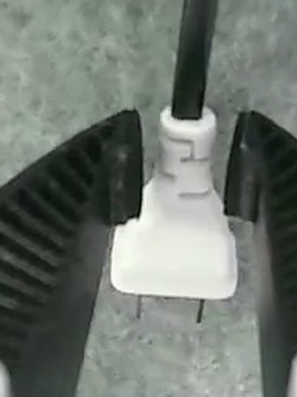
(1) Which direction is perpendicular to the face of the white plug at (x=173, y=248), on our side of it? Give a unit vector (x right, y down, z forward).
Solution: (-0.02, 0.48, -0.88)
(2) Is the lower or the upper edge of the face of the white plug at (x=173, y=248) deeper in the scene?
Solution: Lower.
